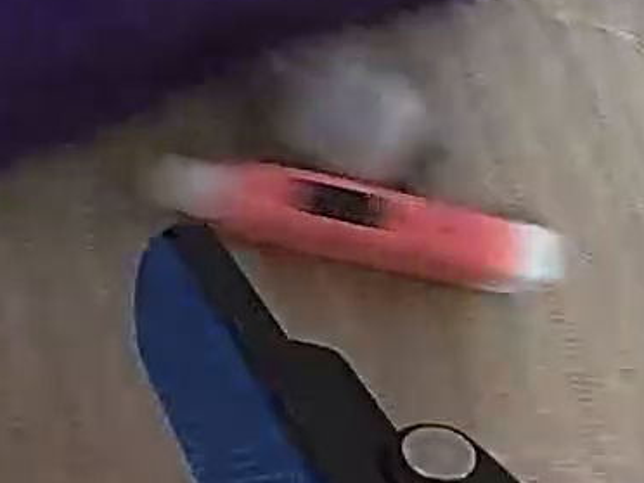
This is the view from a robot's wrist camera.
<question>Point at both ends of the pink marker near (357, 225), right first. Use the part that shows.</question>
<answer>(563, 267) and (149, 178)</answer>
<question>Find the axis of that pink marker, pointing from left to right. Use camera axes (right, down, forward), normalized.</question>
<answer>(0.89, 0.21, 0.40)</answer>
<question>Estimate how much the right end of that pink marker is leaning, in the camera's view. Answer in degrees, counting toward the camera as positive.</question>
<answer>-26</answer>
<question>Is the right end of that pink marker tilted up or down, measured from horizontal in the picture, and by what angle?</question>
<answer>12° down.</answer>
